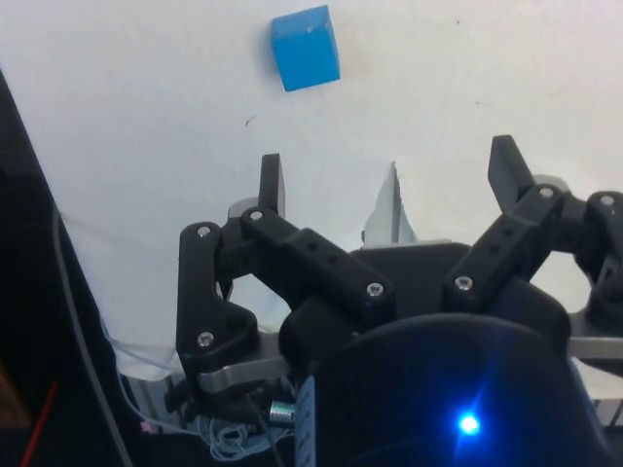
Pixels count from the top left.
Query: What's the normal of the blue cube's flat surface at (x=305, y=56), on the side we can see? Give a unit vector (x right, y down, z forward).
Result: (-0.03, 0.65, -0.76)
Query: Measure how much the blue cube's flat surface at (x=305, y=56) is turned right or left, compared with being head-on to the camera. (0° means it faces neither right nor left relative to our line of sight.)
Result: 2° left.
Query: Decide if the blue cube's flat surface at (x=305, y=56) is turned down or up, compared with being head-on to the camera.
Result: Down.
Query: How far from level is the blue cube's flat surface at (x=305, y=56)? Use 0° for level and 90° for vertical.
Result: 1°.
